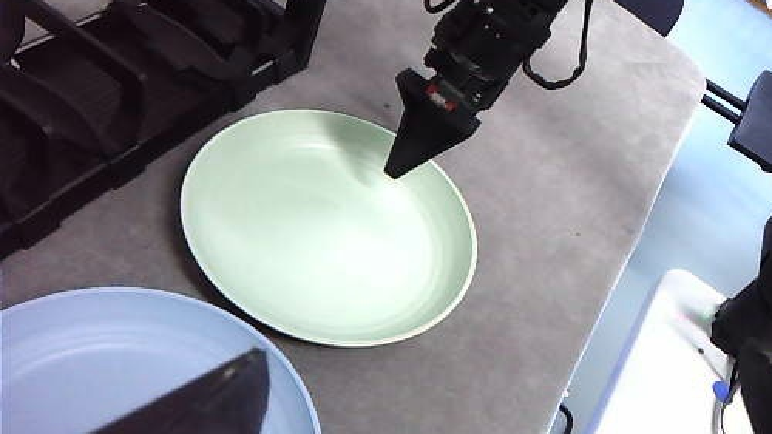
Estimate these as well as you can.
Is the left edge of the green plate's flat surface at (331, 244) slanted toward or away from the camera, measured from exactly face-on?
Toward the camera
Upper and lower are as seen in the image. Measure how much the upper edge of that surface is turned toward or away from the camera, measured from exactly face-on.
36° away from the camera
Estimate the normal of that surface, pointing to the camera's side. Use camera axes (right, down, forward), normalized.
x=0.29, y=-0.60, z=-0.74
